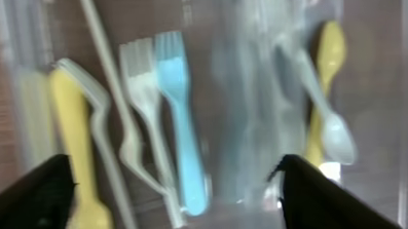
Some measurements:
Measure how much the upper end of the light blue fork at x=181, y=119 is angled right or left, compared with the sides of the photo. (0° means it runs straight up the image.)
left by 10 deg
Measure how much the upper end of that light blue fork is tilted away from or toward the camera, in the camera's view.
toward by 20 deg
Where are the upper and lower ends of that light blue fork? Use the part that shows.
x=166, y=32 and x=198, y=215
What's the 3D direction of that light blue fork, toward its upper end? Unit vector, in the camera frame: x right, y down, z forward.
(-0.15, -0.94, -0.31)
